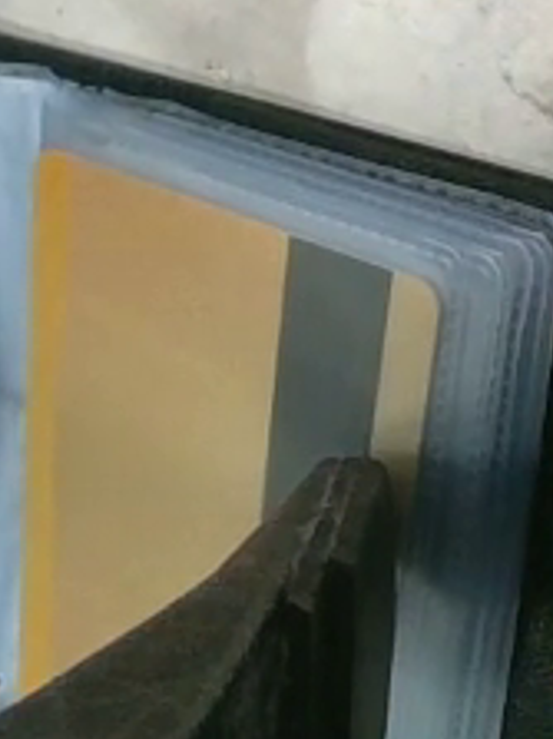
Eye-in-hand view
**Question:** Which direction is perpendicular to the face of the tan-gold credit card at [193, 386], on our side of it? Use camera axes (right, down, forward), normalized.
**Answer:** (-0.59, 0.32, -0.74)

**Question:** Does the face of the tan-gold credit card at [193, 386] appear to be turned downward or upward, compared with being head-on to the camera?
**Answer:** Down.

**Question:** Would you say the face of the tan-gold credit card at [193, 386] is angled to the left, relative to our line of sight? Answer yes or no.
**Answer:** Yes.

